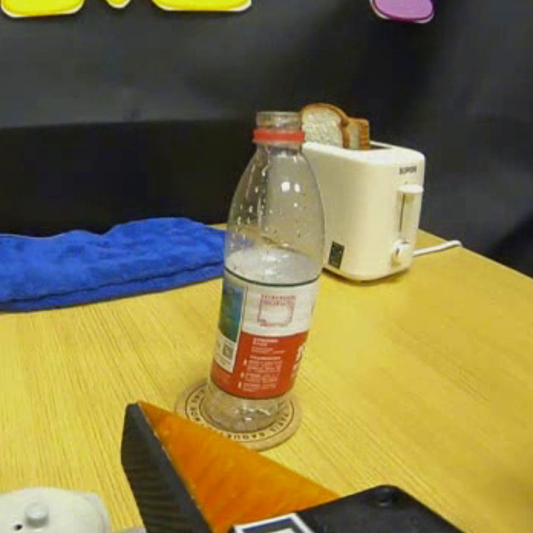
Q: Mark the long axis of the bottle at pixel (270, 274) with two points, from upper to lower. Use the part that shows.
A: (279, 112) and (238, 434)
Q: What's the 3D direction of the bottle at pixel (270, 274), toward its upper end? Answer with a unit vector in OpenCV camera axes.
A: [0.10, -0.97, -0.23]
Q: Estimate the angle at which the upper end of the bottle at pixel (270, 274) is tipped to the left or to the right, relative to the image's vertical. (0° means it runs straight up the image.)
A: right by 7 degrees
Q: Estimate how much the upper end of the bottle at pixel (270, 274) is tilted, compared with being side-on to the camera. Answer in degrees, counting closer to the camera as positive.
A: 16
